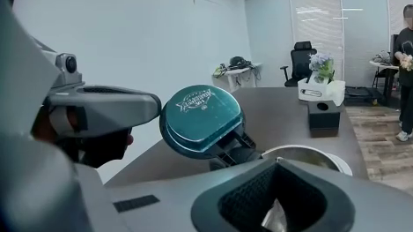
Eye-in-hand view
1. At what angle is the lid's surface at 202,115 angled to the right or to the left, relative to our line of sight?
1 degree right.
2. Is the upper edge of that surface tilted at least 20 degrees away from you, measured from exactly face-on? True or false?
True.
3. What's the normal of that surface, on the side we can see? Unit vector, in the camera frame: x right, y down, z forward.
[0.04, -0.59, -0.81]
